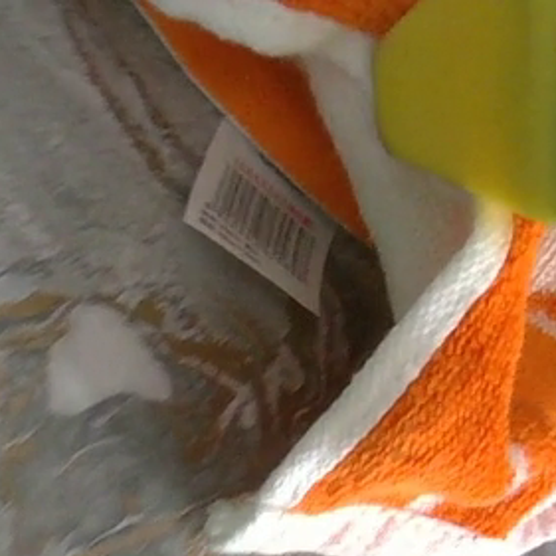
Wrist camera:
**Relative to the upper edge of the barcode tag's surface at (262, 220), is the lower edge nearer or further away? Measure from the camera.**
nearer

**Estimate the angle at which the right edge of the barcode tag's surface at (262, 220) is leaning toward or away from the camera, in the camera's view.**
34 degrees away

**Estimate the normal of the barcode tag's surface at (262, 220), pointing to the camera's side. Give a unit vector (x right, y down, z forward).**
(0.55, -0.18, -0.81)

